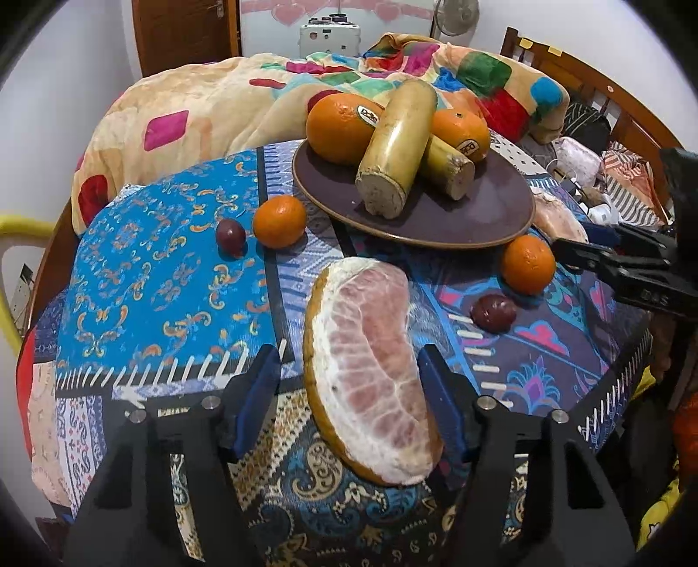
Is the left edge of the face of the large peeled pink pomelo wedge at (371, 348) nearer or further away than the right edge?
Nearer
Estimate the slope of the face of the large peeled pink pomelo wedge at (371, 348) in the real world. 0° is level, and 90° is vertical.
14°
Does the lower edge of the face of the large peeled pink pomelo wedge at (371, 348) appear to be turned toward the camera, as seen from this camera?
Yes
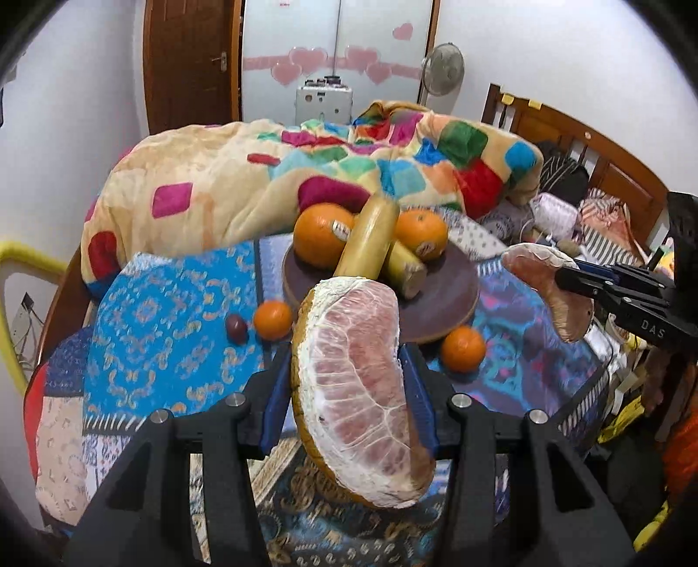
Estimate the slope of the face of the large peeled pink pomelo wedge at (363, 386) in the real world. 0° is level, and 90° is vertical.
19°
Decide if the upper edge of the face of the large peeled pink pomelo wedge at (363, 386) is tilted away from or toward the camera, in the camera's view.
Away from the camera
